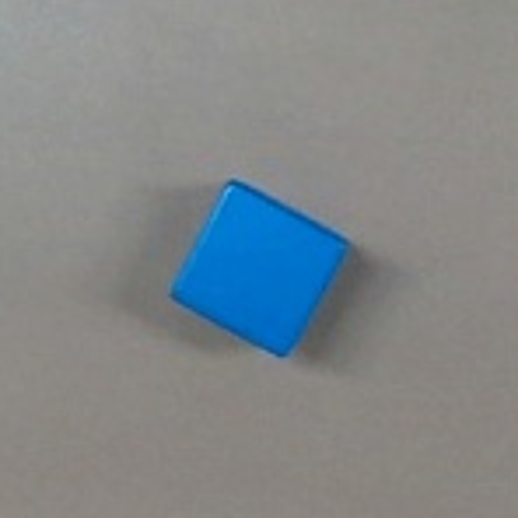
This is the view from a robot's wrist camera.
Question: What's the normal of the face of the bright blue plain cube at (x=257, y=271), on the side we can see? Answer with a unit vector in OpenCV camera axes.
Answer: [-0.05, 0.03, -1.00]

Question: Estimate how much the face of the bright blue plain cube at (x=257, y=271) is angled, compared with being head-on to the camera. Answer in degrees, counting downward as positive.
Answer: 2

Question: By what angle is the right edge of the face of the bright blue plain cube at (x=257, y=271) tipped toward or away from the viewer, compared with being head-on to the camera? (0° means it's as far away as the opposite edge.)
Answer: Toward by 3°.

